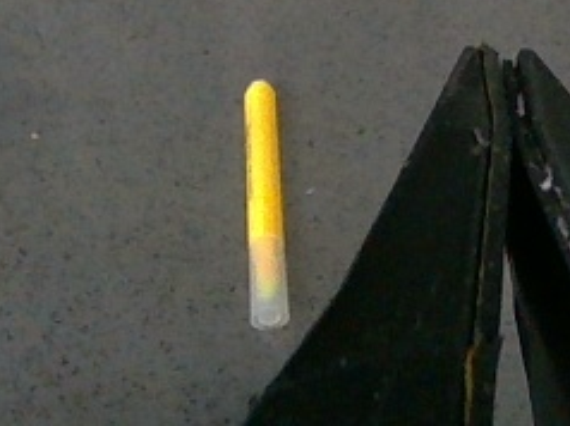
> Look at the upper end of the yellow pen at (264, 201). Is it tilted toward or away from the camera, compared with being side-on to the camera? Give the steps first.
Ends: upper (258, 82); lower (270, 328)
Axis, lower to upper (right, down, forward): (-0.07, -0.79, 0.61)
Result: away from the camera
